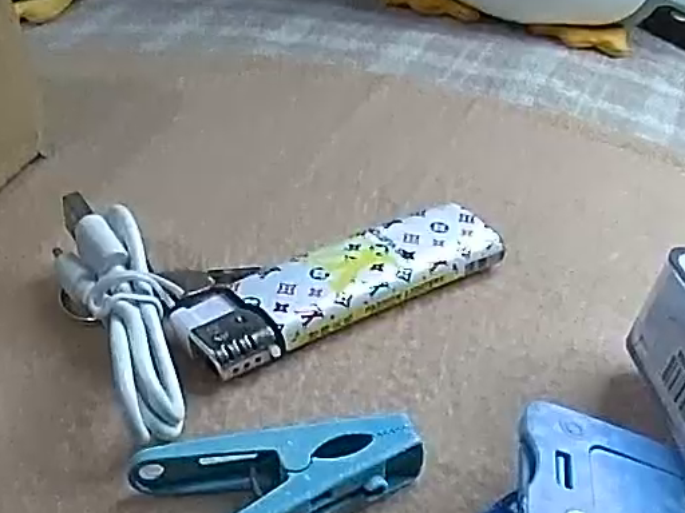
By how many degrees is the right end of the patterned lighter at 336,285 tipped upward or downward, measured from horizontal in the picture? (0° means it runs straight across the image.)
23° up
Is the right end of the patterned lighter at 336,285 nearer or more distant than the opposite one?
more distant
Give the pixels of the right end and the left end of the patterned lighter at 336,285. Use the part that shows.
494,222 and 182,358
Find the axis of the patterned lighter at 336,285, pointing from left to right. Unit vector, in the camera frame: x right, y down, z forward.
[0.81, -0.37, 0.45]
